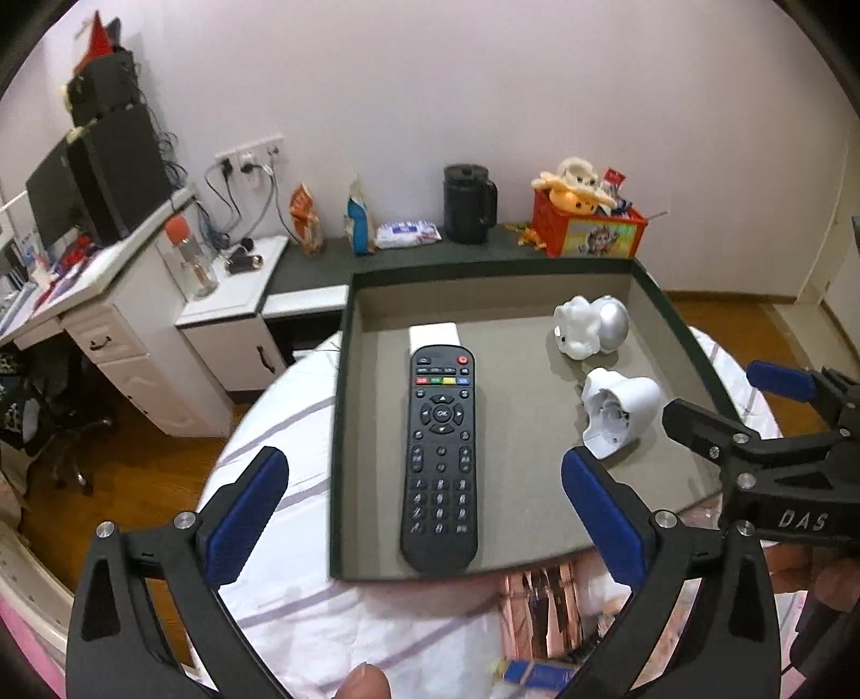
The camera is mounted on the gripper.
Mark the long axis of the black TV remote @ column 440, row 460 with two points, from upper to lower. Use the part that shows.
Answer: column 443, row 345 and column 435, row 575
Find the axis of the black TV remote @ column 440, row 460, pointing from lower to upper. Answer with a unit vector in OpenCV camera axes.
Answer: x=0.04, y=-0.83, z=0.55
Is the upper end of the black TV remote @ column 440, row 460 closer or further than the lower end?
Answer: further
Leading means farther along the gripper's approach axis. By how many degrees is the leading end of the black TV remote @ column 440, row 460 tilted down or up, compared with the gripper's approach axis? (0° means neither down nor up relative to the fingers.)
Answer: 42 degrees up
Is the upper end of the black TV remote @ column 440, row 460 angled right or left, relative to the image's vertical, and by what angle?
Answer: 2 degrees right
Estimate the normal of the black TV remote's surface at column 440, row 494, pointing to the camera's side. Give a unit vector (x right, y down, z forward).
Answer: x=-0.05, y=-0.56, z=-0.83
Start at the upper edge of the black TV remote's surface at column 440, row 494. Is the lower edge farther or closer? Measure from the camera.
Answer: closer
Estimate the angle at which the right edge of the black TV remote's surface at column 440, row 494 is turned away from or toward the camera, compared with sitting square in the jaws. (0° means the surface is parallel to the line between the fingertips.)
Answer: 5 degrees toward the camera
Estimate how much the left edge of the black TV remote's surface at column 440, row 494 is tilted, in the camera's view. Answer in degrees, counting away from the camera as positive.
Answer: 1
